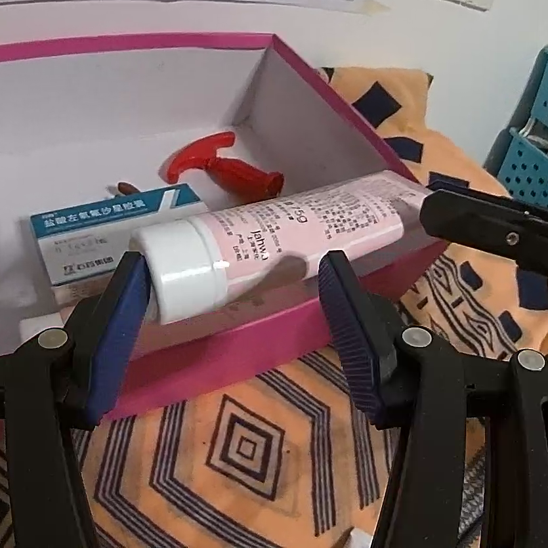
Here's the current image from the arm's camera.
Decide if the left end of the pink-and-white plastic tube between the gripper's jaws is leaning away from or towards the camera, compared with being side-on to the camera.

towards the camera

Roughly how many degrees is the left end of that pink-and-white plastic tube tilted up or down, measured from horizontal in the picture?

down by 18°

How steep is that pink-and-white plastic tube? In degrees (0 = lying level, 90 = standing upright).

4°

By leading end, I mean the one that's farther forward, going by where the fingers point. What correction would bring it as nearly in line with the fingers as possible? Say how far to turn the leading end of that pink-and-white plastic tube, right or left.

turn it left by 59°

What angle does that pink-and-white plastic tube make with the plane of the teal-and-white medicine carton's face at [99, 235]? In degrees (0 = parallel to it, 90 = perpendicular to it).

1°

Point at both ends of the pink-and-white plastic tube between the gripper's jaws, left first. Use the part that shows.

[140, 281] and [426, 189]

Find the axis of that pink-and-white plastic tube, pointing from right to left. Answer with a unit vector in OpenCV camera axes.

[-0.80, 0.29, -0.53]

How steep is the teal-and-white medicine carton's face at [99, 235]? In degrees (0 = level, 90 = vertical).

11°

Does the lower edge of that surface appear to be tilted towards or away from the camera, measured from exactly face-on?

towards the camera

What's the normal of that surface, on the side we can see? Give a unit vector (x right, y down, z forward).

[0.24, -0.68, -0.70]

